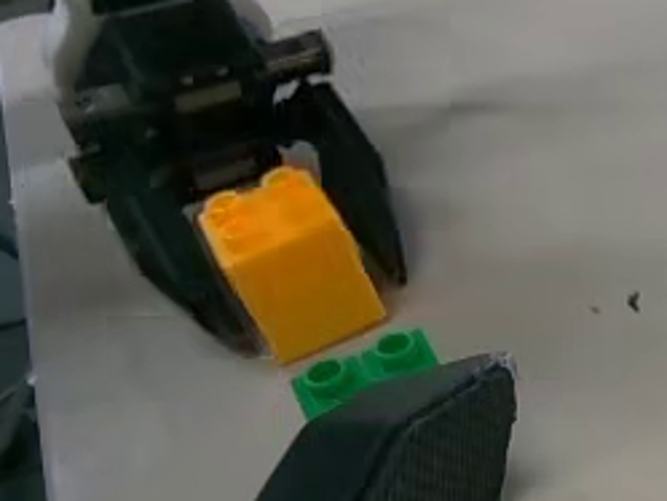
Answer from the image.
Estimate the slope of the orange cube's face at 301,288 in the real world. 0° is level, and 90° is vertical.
86 degrees
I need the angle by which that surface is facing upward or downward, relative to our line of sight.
35 degrees down
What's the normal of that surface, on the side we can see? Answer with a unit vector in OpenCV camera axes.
[0.28, 0.53, -0.80]
